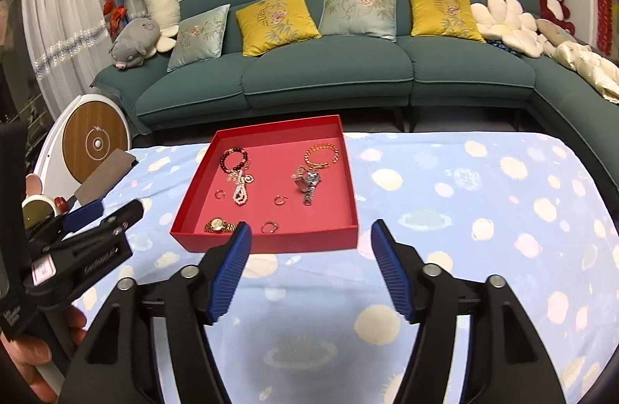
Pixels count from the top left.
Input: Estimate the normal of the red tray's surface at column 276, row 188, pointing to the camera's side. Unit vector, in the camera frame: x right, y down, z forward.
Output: (-0.14, -0.62, -0.77)
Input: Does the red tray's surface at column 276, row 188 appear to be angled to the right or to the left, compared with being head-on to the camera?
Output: left
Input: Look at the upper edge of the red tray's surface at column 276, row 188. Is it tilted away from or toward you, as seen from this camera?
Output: away
